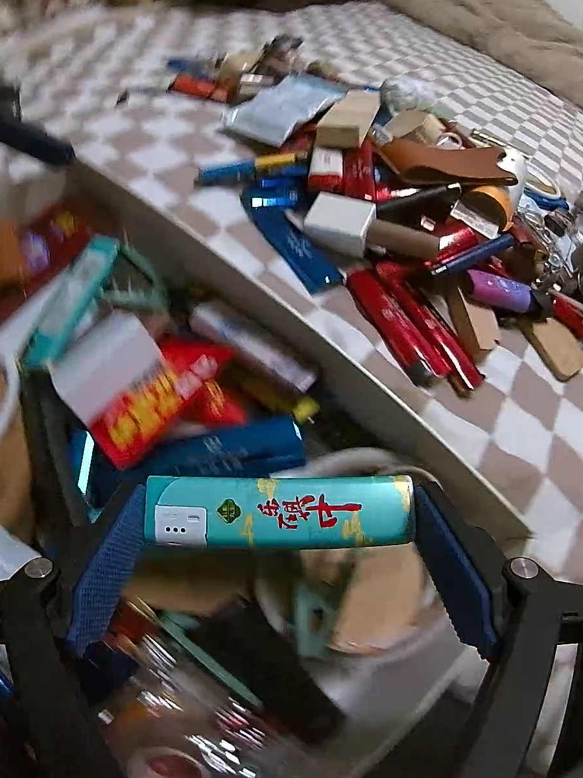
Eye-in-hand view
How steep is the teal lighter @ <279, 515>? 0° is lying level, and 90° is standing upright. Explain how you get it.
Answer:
Ends: left <145, 509>; right <414, 510>
Axis, right to left (right, down, forward): (-1.00, 0.00, -0.01)
Up: (0.18, -0.44, -0.88)
Result: 9 degrees.
